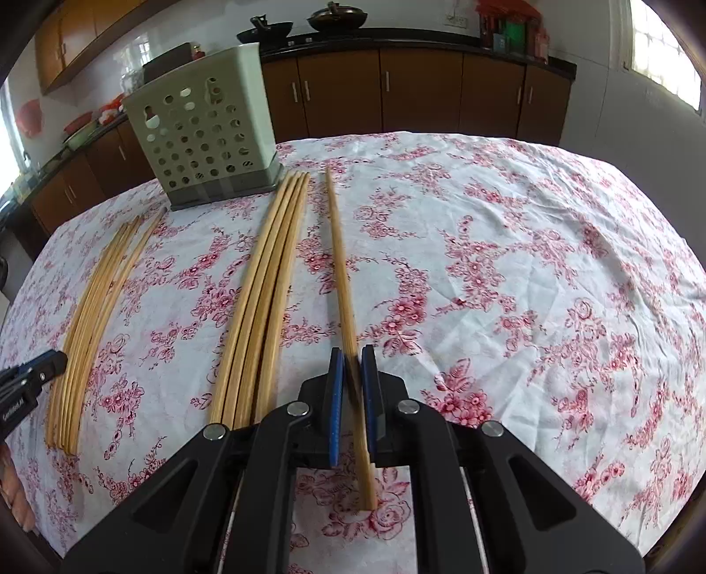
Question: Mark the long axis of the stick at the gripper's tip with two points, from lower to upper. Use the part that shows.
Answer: (371, 510) and (329, 167)

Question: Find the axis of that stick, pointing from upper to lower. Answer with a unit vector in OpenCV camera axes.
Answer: [0.11, 0.76, -0.64]

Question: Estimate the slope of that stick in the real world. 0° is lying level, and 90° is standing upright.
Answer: 1 degree

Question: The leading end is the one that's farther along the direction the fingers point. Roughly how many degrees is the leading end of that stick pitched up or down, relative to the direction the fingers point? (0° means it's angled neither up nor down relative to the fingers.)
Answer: up by 35 degrees

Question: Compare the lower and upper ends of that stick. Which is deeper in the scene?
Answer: the upper end

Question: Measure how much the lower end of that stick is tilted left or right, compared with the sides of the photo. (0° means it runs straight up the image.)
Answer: right by 7 degrees

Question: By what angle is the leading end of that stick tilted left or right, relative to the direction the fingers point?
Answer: left by 8 degrees

